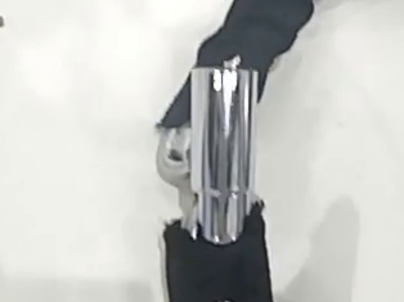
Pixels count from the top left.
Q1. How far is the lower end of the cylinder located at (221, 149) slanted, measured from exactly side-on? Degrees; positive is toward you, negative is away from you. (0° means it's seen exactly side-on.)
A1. -6

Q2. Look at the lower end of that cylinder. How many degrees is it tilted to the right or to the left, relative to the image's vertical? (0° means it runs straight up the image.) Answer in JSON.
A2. {"direction": "left", "degrees": 1}

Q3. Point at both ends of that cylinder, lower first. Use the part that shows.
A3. (219, 243) and (223, 59)

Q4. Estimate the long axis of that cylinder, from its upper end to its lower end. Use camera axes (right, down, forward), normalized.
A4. [-0.02, 0.99, 0.10]

